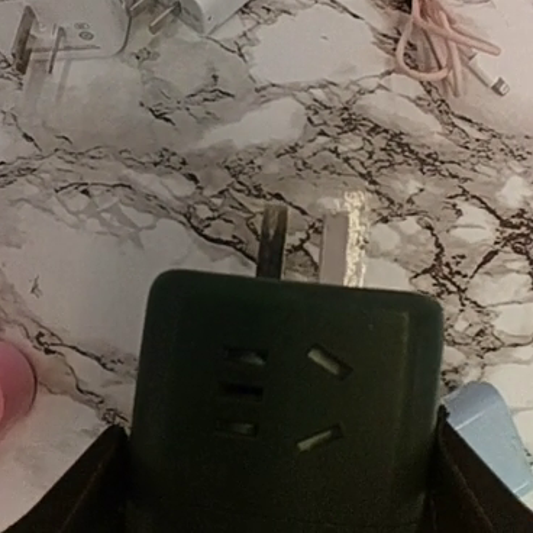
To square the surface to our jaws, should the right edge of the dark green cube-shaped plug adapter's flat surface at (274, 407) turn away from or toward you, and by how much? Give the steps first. Normal (right, down, forward): (-0.08, -0.20, -0.98)
Line between the fingertips: (1.00, -0.02, -0.02)
Result: turn it away from me by 3°
